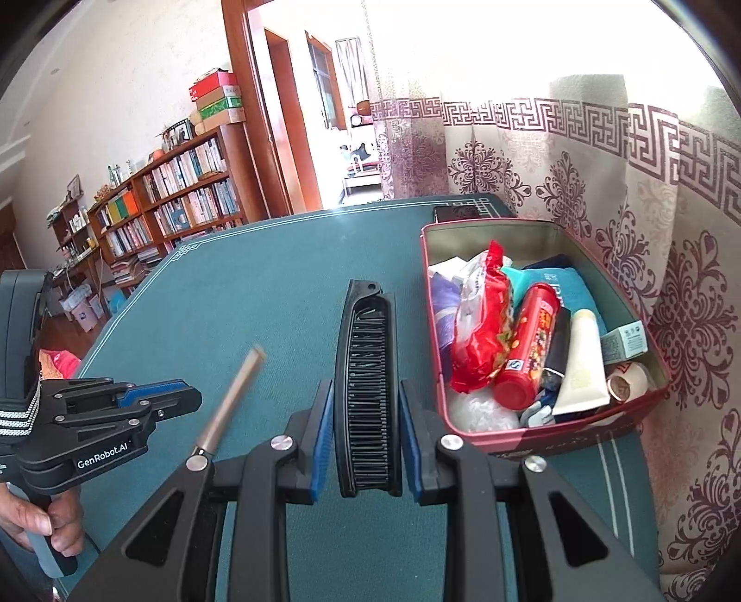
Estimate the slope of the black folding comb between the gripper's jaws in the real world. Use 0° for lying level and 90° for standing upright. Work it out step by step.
Ends: upper <368, 280>; lower <365, 498>
Axis, lower to upper (right, down, forward): x=0.01, y=-0.81, z=0.59
Up: x=-0.16, y=-0.77, z=-0.62
Result: 15 degrees
